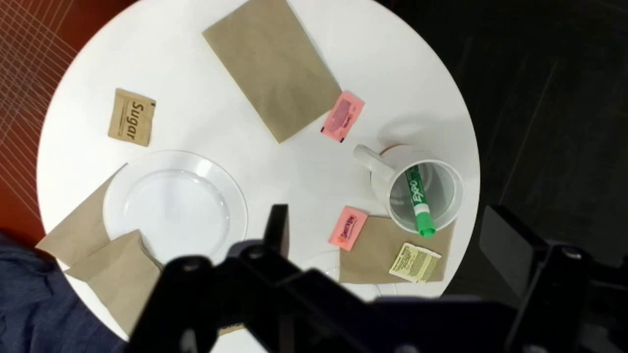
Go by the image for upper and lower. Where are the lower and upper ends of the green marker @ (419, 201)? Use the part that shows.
(428, 237) and (411, 166)
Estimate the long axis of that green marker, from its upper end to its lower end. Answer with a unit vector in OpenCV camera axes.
(0.00, 0.75, -0.66)
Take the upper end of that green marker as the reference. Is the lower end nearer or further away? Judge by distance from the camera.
Nearer
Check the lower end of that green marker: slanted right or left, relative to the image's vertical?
Right
